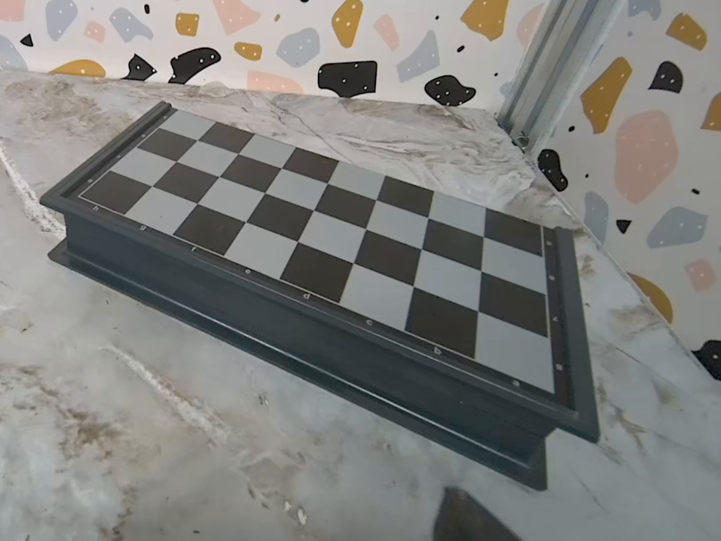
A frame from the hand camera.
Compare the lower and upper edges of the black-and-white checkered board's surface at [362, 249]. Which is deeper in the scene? the upper edge
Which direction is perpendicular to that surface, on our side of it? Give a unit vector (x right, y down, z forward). x=0.27, y=-0.72, z=-0.64
